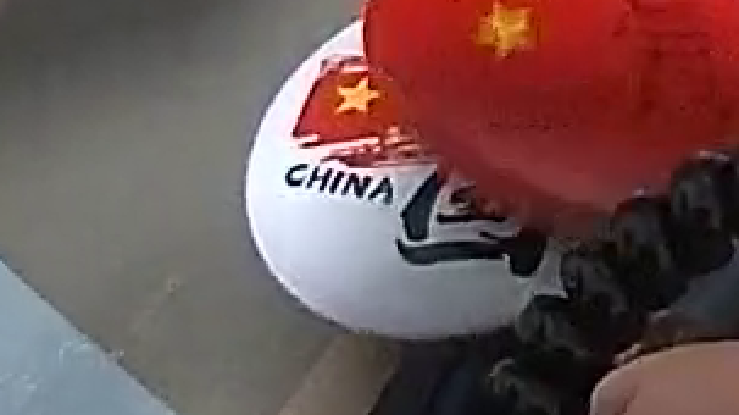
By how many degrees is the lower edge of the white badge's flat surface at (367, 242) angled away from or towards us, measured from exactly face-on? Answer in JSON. {"direction": "towards", "degrees": 28}
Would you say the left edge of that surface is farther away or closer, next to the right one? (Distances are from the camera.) farther away
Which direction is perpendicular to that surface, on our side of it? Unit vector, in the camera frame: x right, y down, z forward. x=-0.41, y=-0.45, z=-0.80
